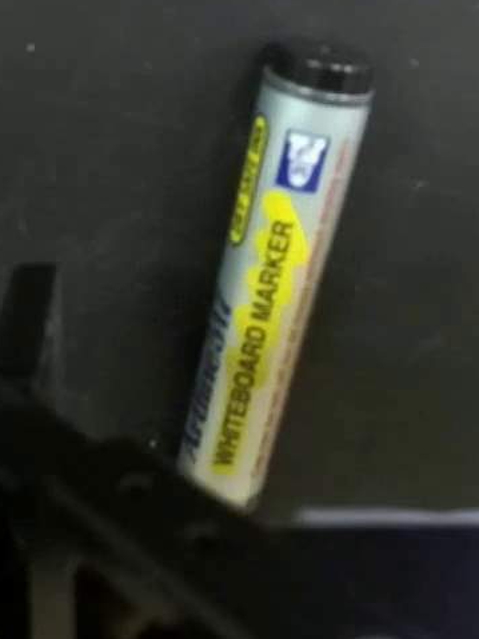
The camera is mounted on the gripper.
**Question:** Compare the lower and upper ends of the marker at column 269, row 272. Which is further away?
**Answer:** lower

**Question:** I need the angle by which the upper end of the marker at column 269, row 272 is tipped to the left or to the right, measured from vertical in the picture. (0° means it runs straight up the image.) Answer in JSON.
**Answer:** {"direction": "right", "degrees": 15}

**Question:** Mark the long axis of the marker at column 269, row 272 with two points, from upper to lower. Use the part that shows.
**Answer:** column 329, row 50 and column 208, row 498

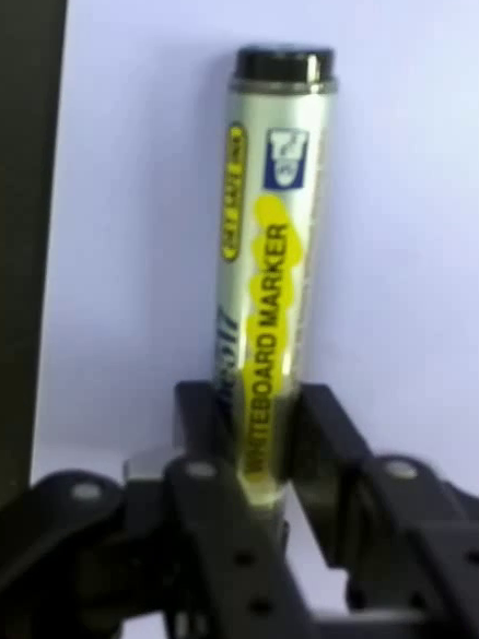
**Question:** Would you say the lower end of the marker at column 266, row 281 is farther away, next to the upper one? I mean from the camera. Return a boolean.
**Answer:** true

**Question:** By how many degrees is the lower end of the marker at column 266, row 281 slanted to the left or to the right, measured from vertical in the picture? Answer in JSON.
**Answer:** {"direction": "left", "degrees": 5}

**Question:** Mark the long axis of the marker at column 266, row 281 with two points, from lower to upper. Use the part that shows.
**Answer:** column 248, row 505 and column 285, row 45

